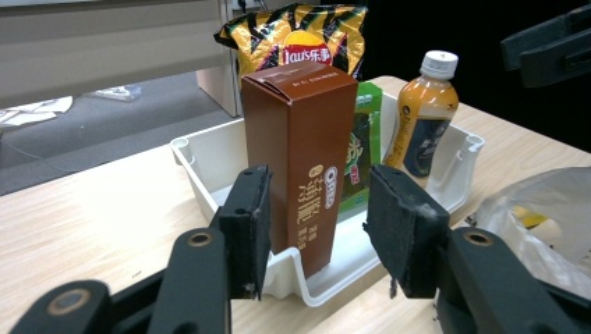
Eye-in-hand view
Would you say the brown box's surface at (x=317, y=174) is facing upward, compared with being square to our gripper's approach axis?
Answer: no
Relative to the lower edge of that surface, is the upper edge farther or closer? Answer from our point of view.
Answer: closer
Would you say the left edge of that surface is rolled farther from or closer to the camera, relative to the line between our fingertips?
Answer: closer
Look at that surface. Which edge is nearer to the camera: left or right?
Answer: left
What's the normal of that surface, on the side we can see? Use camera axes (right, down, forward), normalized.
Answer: (0.59, 0.49, -0.64)
